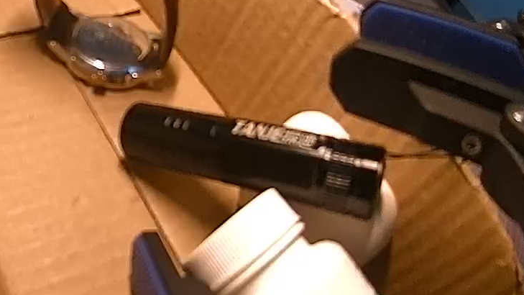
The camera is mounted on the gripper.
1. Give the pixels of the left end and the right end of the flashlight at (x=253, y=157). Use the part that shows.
(x=119, y=128) and (x=383, y=187)
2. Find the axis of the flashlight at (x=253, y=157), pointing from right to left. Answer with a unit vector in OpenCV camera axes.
[-0.92, -0.19, 0.34]
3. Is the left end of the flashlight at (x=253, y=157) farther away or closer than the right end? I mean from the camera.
farther away
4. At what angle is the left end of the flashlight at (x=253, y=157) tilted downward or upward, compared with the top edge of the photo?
13° up
